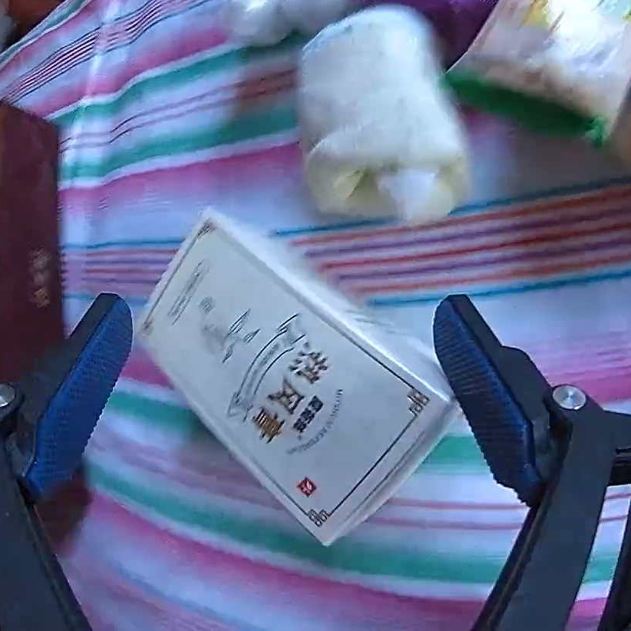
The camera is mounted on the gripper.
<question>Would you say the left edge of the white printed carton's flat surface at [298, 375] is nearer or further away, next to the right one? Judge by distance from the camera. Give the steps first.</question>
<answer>Normal (right, down, forward): [-0.47, -0.11, -0.88]
Result: Further away.</answer>
